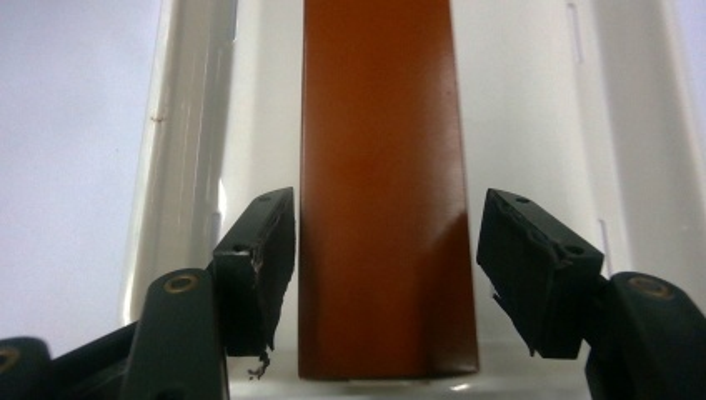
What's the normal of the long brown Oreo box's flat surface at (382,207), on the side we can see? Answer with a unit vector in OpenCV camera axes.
(0.03, -0.18, -0.98)

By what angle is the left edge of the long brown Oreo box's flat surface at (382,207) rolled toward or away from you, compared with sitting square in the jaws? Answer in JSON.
{"direction": "toward", "degrees": 1}

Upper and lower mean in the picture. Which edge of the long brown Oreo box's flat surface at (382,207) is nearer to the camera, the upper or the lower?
The lower edge.

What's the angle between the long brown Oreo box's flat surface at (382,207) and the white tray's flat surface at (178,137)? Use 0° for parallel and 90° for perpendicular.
80°.

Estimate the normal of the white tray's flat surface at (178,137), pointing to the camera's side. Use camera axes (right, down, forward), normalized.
(0.99, 0.00, -0.16)

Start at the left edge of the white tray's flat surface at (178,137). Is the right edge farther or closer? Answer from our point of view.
Farther.

